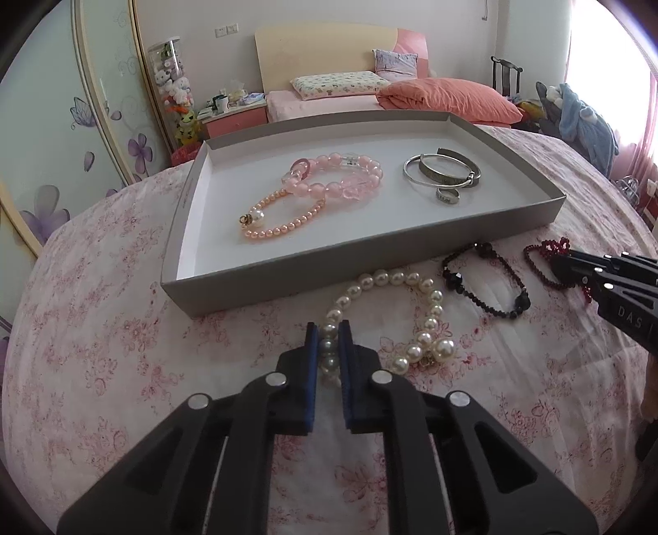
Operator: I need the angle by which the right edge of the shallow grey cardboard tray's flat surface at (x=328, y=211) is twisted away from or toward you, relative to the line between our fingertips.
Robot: 4° toward me.
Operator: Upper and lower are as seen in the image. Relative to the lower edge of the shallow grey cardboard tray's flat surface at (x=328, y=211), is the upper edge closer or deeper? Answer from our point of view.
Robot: Deeper.
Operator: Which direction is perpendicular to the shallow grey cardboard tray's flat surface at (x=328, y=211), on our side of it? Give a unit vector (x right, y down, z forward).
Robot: (-0.05, -0.61, -0.79)
